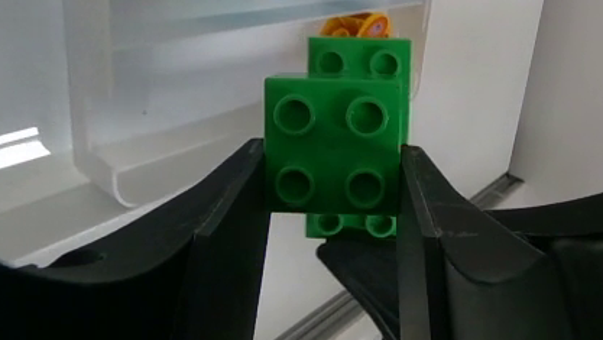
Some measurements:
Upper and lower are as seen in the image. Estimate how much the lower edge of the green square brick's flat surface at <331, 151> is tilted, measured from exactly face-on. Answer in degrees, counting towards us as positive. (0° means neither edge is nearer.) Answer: -4
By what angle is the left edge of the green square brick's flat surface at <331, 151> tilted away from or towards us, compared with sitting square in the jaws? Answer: away by 7°
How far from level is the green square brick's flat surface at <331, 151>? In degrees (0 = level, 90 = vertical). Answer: 63°
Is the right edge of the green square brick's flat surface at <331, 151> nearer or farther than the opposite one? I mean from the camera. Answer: nearer
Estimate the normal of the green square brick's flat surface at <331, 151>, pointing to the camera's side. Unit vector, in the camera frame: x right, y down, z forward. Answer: [-0.20, 0.09, -0.97]
